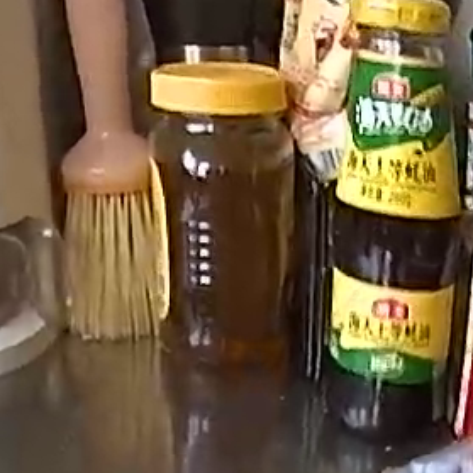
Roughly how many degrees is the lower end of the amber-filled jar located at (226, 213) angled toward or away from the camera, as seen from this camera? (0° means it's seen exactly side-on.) away by 11 deg
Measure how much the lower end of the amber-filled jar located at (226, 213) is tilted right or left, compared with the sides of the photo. right by 2 deg
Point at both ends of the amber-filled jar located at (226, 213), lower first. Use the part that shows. (229, 365) and (218, 62)
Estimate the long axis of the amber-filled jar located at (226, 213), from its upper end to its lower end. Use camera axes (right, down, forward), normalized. x=0.00, y=0.98, z=0.21
